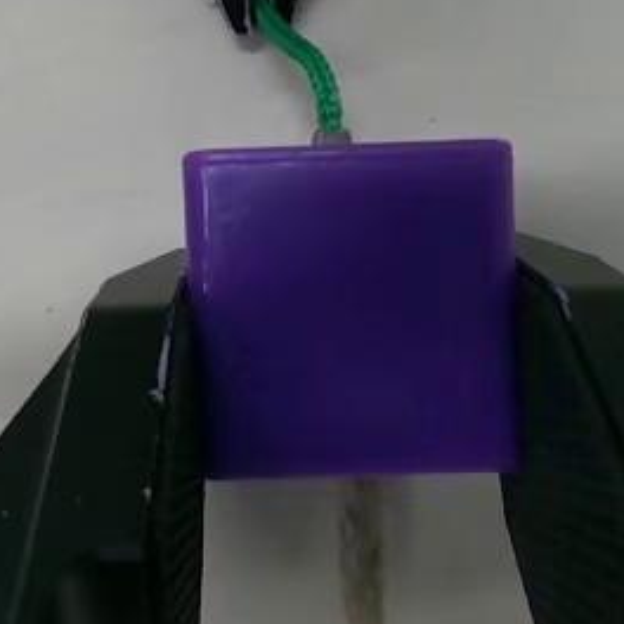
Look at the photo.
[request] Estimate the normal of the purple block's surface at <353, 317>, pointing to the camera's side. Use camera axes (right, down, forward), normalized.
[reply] [0.04, 0.10, -0.99]
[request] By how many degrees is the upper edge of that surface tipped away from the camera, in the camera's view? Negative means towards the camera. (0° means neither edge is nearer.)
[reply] -6
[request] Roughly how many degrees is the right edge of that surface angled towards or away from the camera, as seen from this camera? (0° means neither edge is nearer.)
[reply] Away from the camera by 5°
